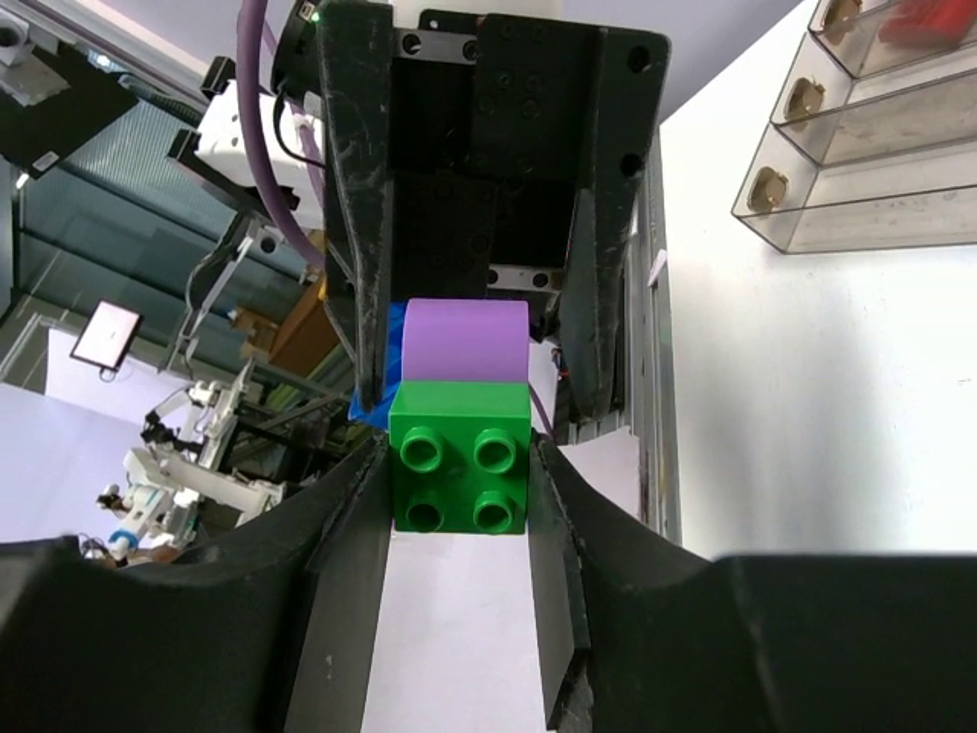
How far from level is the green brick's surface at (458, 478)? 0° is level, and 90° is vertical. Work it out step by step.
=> Normal (right, down, forward): (-0.01, 0.31, -0.95)
Up: (-0.81, -0.40, -0.43)
Result: 73°
